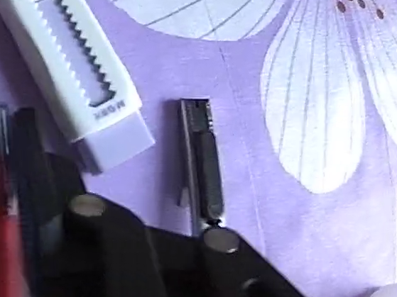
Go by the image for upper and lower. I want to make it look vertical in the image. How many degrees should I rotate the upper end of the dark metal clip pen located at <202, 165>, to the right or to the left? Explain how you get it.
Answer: Ends: upper <193, 97>; lower <207, 233>
Result: turn it 6 deg right
